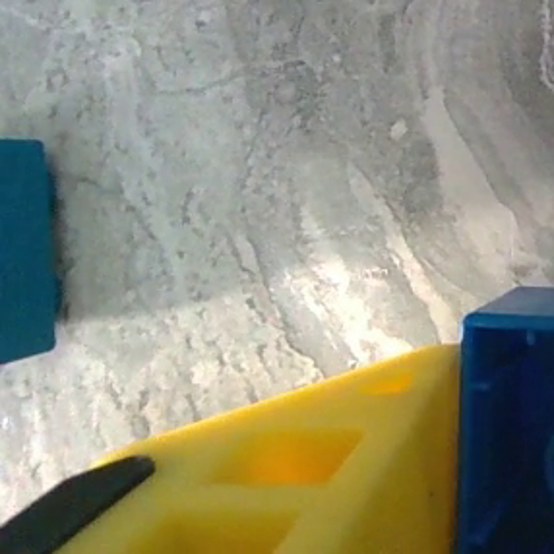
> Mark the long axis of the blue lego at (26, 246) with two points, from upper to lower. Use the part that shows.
(20, 139) and (31, 356)
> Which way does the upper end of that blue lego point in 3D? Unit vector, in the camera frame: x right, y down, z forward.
(-0.13, -0.99, -0.07)
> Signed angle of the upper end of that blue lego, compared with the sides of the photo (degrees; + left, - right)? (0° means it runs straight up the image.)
3
